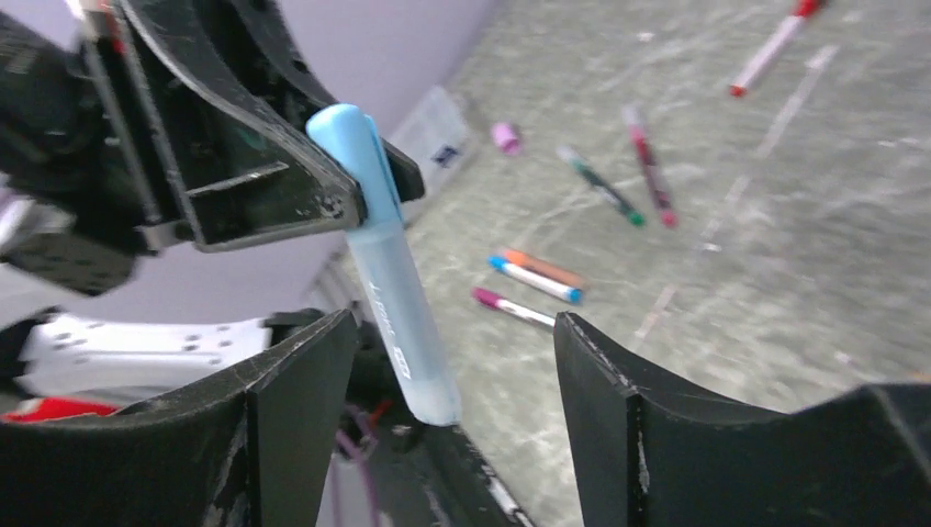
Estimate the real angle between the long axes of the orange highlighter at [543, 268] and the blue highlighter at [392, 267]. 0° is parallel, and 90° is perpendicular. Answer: 77 deg
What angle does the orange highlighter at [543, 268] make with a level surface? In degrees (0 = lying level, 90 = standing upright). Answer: 1 deg
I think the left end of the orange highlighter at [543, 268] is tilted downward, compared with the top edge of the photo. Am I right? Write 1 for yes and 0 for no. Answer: 0
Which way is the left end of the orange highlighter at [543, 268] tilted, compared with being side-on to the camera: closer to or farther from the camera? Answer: farther
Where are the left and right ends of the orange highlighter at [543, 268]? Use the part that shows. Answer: [503, 252] and [584, 284]
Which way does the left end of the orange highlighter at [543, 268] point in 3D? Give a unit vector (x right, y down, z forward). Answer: [-0.58, -0.27, 0.77]
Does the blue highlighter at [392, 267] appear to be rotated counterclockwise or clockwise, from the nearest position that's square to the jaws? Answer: CCW
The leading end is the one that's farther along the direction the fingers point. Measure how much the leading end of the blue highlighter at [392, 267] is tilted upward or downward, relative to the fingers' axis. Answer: up by 53 deg
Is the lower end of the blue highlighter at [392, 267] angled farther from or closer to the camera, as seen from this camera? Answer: farther
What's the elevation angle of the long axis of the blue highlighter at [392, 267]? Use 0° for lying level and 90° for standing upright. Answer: 41 deg
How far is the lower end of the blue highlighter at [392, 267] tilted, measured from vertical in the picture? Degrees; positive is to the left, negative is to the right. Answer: -16
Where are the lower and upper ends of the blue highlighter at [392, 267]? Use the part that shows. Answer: [439, 430] and [346, 101]
